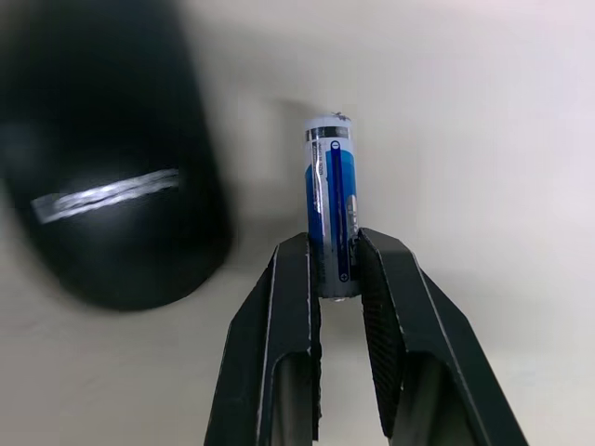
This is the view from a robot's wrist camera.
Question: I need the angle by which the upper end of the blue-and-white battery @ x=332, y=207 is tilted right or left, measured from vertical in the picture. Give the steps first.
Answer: Ends: upper x=329, y=114; lower x=334, y=298
Result: 2 degrees left

